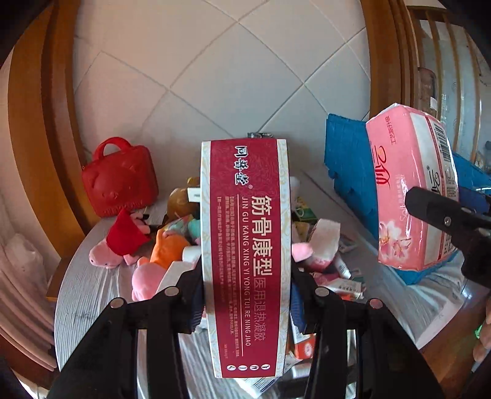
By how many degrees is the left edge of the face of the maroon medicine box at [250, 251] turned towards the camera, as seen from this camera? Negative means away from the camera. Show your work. Normal (right, down, forward): [-0.02, -0.12, -0.99]
Result: 0
